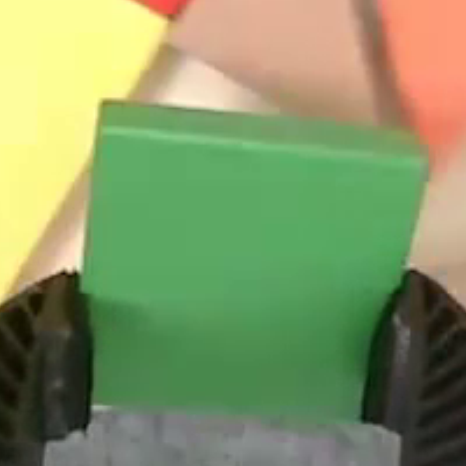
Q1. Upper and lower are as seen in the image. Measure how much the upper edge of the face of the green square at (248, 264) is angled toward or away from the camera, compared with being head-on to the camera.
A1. 35° toward the camera.

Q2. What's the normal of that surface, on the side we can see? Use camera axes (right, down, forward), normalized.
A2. (-0.01, 0.55, -0.84)

